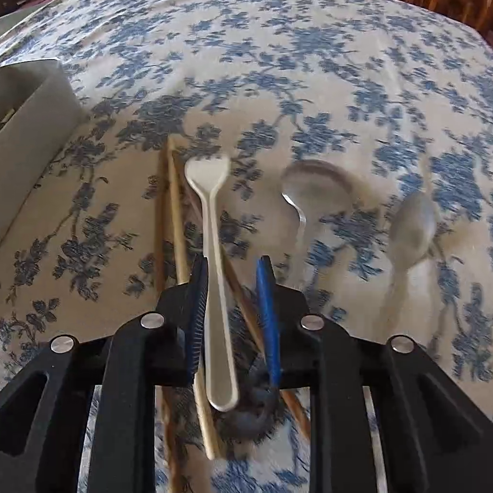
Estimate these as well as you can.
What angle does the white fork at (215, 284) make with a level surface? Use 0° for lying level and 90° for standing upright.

2 deg.

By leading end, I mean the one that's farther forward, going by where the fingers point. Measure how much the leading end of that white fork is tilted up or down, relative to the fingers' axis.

Up by 42 deg.

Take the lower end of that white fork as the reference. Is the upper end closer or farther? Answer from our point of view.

Farther.

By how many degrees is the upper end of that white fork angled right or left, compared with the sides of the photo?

Left by 4 deg.

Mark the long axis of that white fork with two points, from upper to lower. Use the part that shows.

(207, 156) and (226, 411)

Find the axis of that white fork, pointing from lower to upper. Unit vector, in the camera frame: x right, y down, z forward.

x=-0.11, y=-0.92, z=0.38

